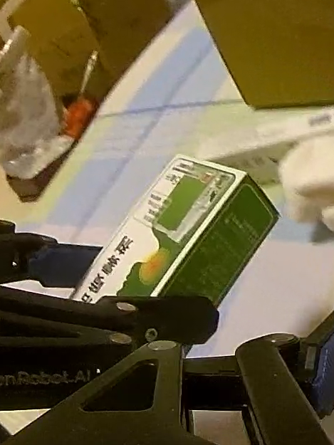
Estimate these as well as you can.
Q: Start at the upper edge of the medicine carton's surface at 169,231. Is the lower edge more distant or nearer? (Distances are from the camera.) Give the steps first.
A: Normal (right, down, forward): [-0.58, -0.59, -0.56]
Result: Nearer
